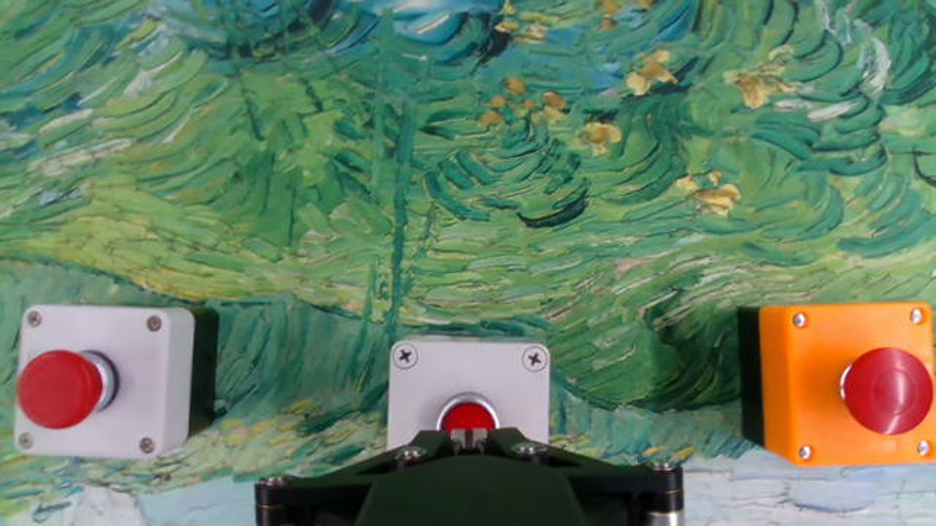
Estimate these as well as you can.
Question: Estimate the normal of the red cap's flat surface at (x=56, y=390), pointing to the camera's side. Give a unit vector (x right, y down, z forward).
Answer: (0.09, -0.08, -0.99)

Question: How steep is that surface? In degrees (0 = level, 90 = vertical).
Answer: 5°.

